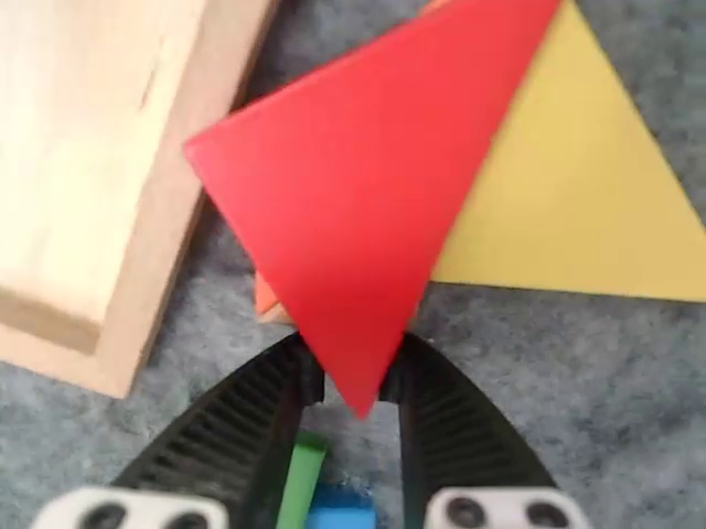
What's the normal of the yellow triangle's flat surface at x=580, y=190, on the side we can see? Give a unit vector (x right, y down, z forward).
(-0.07, 0.45, -0.89)
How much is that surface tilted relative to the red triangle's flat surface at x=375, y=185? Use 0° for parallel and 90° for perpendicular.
12 deg.
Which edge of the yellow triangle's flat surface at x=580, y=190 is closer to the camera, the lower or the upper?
Upper.
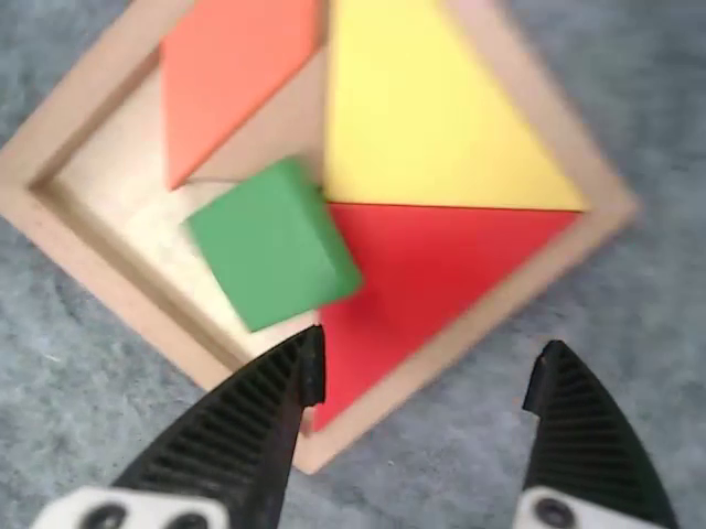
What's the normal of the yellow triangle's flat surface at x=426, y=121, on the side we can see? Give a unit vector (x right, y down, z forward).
(0.04, 0.28, -0.96)
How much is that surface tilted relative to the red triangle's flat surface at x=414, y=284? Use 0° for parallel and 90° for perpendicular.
2 deg.
